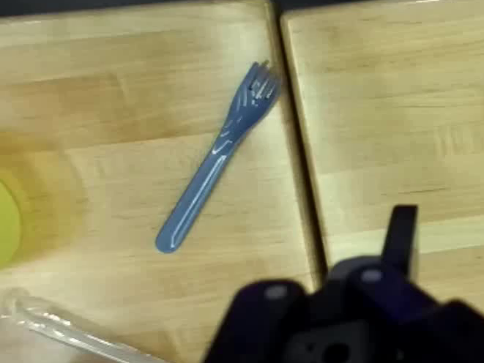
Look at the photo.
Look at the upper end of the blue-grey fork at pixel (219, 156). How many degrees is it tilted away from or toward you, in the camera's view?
20° toward
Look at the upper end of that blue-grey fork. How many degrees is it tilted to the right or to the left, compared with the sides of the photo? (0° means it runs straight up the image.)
31° right
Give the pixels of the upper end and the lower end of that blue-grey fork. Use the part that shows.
(272, 66) and (162, 251)
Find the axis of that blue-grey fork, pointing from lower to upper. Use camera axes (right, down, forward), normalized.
[0.45, -0.82, -0.35]
